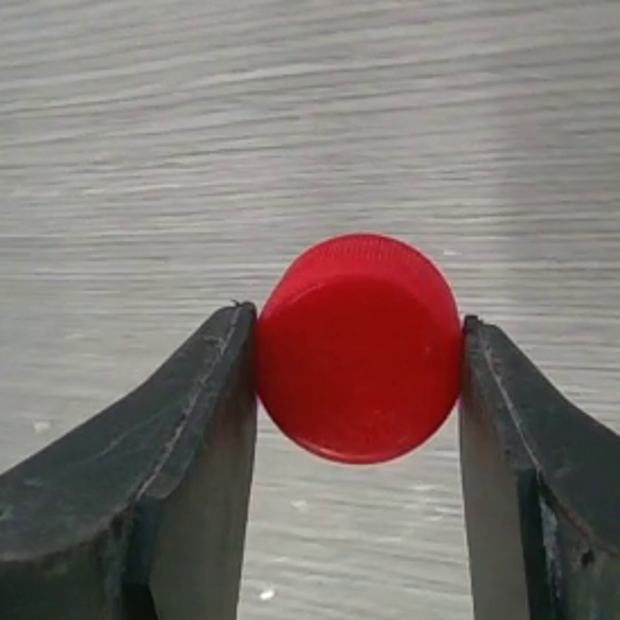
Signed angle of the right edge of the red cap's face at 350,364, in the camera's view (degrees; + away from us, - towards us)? -3
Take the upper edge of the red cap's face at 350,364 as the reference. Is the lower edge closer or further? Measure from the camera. further
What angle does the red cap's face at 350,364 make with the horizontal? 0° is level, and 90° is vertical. 25 deg
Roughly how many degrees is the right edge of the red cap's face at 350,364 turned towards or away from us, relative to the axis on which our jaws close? towards by 1 deg
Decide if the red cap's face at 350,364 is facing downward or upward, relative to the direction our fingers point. up
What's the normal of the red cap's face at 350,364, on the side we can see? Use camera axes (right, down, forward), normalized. x=-0.09, y=0.30, z=-0.95
